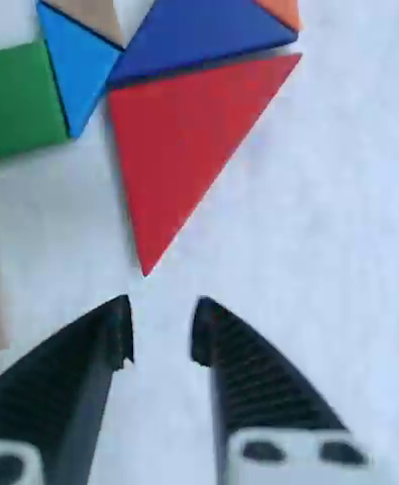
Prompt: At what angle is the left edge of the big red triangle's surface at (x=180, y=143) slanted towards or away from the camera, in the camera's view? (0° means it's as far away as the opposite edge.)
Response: towards by 1 degree

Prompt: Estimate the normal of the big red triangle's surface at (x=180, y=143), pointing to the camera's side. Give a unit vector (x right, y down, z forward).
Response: (0.07, 0.19, -0.98)

